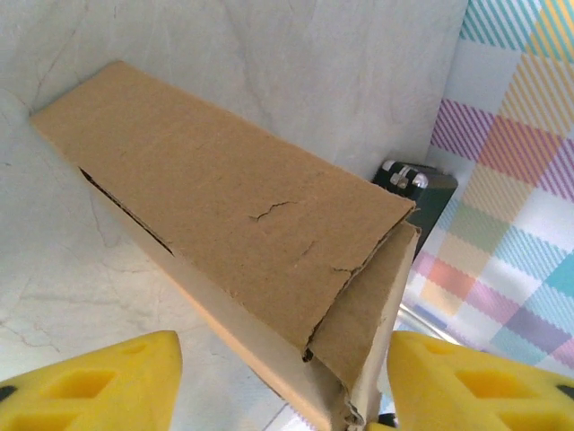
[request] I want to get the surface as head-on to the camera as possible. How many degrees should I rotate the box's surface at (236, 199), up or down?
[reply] turn it 39° down
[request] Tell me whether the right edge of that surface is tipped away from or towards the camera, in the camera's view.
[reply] towards
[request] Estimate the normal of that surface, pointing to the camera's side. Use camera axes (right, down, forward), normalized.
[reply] [-0.12, -0.58, -0.81]
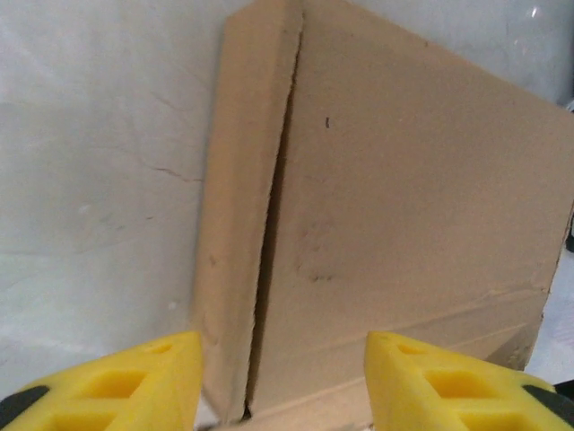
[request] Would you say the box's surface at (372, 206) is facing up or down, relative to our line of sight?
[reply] down
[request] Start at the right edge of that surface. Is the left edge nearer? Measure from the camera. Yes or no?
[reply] yes
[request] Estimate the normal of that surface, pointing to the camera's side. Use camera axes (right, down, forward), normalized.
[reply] [0.54, 0.23, -0.81]
